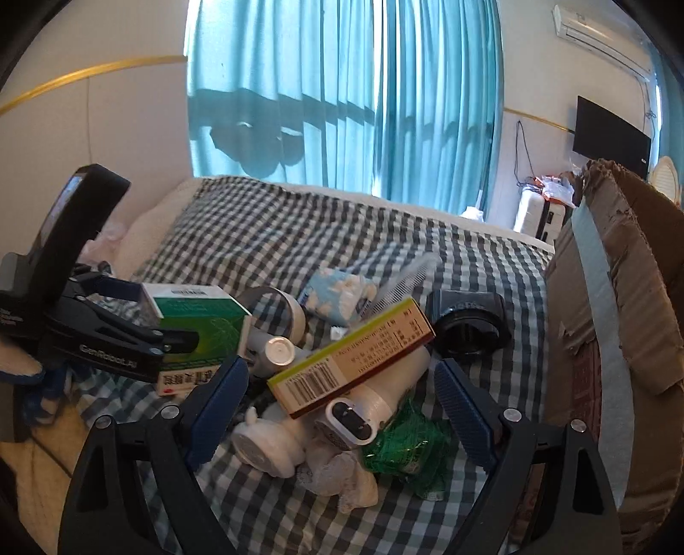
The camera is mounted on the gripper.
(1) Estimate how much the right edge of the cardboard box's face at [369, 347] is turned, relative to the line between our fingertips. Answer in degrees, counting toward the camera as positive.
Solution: 2
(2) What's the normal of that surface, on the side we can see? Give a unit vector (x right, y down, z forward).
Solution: x=-0.02, y=-0.14, z=-0.99
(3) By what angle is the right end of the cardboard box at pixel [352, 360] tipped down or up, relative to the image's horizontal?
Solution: 32 deg up
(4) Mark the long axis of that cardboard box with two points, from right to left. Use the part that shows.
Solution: [423, 314] and [278, 403]
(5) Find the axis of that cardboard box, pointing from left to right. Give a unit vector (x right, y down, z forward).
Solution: x=0.85, y=-0.53, z=0.08
